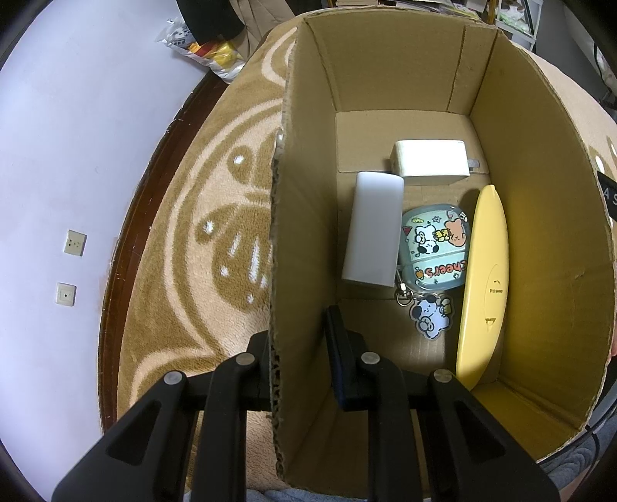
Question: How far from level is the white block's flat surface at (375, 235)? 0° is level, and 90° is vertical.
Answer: 11 deg

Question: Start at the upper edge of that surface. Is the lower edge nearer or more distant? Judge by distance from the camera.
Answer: Nearer

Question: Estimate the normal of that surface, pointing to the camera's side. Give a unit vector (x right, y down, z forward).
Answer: x=-0.09, y=-0.12, z=-0.99

